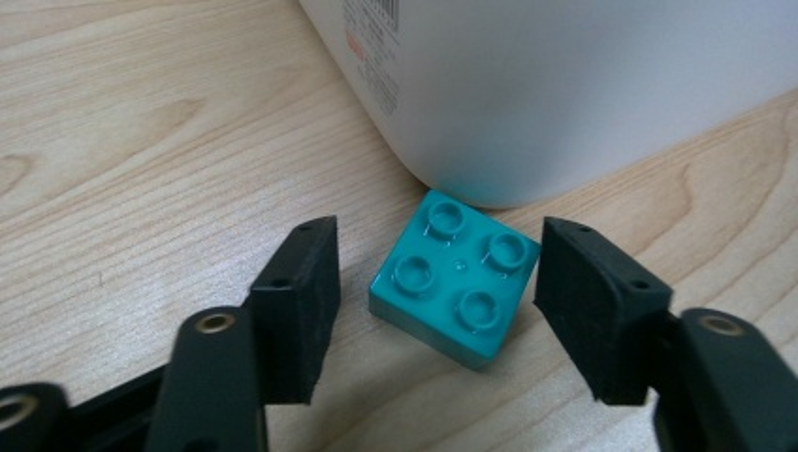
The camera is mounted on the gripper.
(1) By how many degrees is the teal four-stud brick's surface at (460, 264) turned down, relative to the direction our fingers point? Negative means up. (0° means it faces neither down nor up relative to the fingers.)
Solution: -40
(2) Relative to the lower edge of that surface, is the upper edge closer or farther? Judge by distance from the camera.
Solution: farther
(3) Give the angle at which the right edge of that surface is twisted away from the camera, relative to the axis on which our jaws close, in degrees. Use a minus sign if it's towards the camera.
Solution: 4
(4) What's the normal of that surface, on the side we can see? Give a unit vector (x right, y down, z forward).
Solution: [0.06, -0.37, -0.92]
